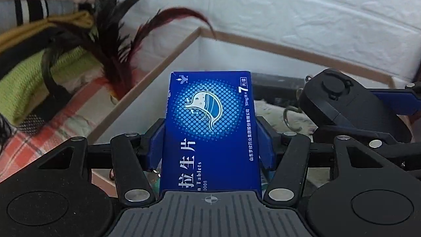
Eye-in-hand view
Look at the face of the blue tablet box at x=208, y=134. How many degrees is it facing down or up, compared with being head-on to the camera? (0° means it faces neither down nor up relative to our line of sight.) 21° up
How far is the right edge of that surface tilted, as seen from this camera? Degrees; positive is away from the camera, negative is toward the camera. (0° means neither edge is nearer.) -2
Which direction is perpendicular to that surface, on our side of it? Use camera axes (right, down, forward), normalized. x=-0.02, y=-0.42, z=-0.91
